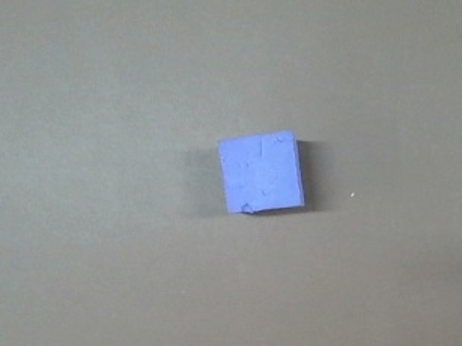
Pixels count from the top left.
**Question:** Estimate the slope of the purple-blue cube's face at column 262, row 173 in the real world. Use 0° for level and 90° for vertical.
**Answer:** 1°

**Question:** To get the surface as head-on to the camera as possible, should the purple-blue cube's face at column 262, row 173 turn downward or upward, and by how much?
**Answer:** turn it 2° downward

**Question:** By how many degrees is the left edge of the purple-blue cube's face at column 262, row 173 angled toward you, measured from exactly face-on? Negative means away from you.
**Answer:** -6

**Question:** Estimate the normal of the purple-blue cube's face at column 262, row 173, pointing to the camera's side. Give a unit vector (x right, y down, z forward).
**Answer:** [-0.16, -0.04, -0.99]

